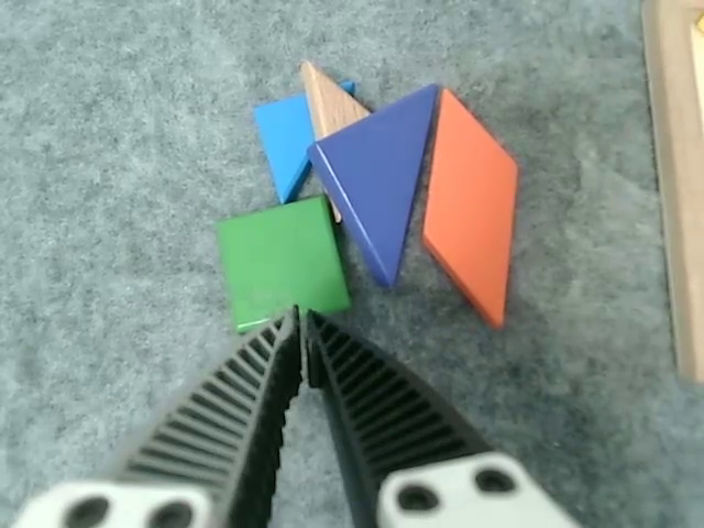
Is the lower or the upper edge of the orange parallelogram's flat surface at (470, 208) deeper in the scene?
The upper edge.
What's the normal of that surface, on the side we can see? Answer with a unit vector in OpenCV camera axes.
(-0.08, -0.20, -0.98)
